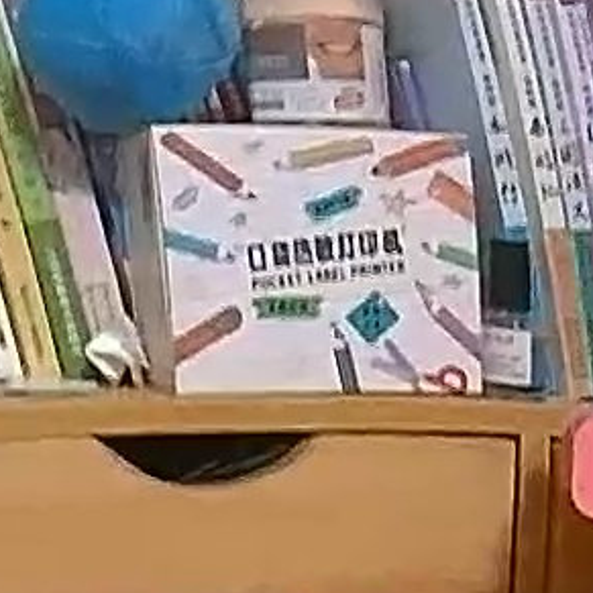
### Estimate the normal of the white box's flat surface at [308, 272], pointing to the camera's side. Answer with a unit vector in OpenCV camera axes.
(0.31, -0.01, -0.95)

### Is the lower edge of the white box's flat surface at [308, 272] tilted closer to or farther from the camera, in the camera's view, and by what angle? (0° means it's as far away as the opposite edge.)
2 deg closer to the camera

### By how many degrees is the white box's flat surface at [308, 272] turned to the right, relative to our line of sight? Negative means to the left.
19

